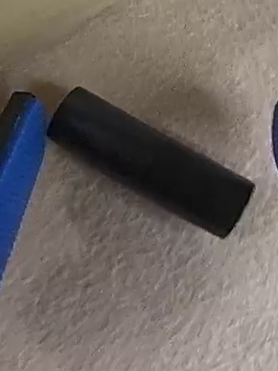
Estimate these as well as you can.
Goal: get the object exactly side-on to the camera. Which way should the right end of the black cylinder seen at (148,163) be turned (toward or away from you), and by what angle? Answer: Turn it away from me by 1 degree
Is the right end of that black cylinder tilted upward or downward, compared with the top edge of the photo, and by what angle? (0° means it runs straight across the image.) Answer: Downward by 30 degrees
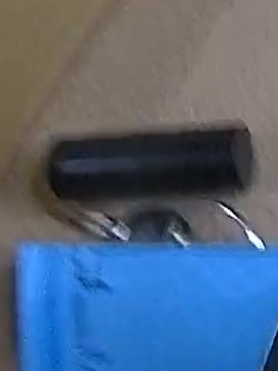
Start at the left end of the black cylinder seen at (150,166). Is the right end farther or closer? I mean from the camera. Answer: Closer
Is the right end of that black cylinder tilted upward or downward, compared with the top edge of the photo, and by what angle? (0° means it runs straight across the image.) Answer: Upward by 4 degrees
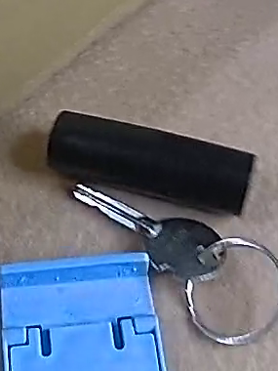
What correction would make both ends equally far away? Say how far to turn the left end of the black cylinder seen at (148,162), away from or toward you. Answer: Turn it toward me by 6 degrees
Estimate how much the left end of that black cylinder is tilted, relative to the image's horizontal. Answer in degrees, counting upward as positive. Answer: 15
